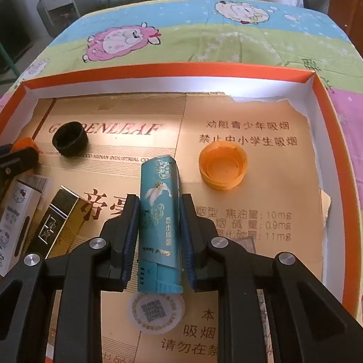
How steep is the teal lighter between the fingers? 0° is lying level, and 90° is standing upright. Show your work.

Ends: lower (x=158, y=293); upper (x=161, y=155)
Axis, upper to lower (right, down, forward): (0.03, 0.88, -0.47)
Up: (-0.10, -0.45, -0.89)
Result: 1 degree.

